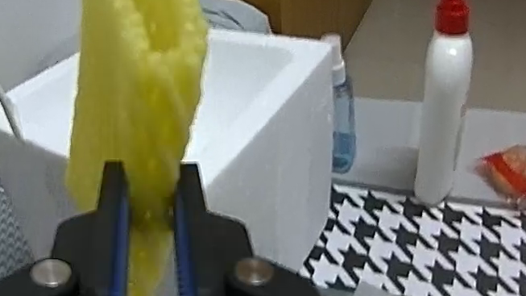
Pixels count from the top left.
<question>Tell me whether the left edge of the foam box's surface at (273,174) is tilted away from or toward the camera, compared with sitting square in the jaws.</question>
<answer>toward</answer>
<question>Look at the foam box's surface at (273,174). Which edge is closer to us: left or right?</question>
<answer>left</answer>
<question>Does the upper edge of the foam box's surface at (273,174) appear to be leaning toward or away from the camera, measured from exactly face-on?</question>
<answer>toward</answer>
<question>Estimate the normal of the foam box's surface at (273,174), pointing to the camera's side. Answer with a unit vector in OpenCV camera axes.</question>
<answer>[0.88, 0.22, -0.41]</answer>
